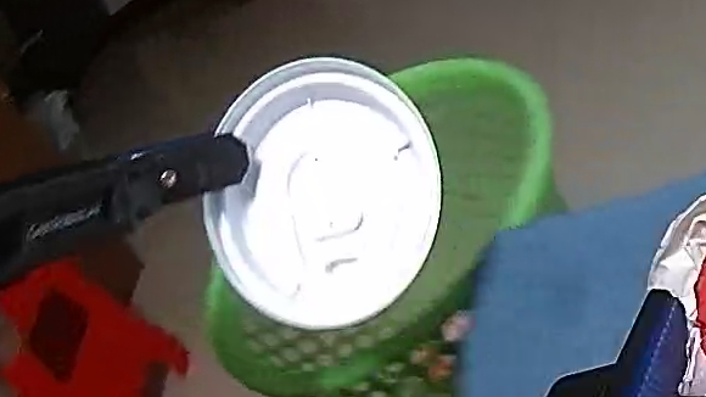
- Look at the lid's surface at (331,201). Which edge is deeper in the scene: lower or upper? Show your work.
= Normal (right, down, forward): [-0.34, -0.17, -0.92]
Result: upper
